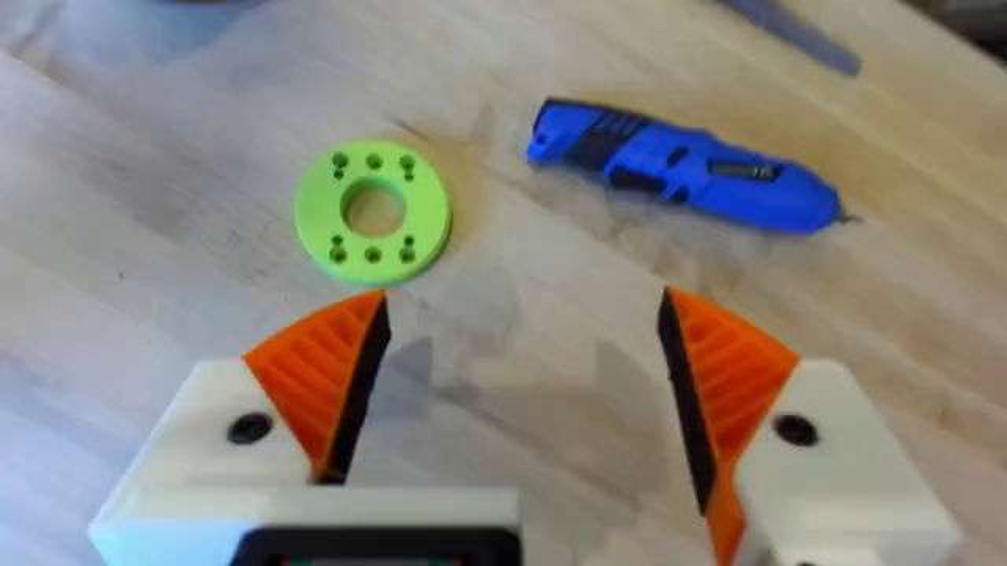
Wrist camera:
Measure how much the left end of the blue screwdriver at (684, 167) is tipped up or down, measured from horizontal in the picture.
up by 17°
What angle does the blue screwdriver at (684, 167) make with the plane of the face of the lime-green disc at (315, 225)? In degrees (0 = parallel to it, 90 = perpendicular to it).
4°
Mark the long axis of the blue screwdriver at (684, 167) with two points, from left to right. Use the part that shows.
(535, 122) and (852, 218)
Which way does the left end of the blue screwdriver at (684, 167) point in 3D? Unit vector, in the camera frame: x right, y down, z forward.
[-0.96, -0.28, -0.03]
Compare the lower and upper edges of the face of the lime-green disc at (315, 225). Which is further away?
upper
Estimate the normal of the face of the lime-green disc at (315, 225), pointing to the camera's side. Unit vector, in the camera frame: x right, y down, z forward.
[0.16, -0.20, -0.97]
